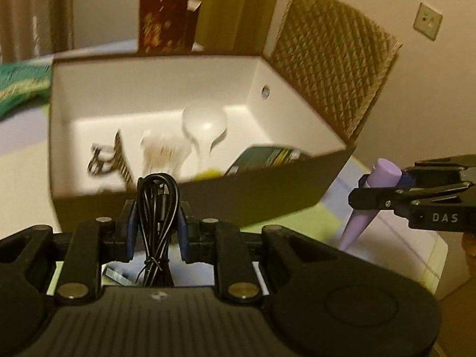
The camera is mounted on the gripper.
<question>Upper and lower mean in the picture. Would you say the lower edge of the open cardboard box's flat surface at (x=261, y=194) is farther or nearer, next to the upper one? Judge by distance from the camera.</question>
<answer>Farther</answer>
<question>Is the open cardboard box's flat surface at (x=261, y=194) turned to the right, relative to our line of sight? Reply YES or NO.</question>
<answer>YES</answer>
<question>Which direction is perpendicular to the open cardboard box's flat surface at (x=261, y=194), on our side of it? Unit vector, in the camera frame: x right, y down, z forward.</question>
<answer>x=0.43, y=0.75, z=-0.50</answer>
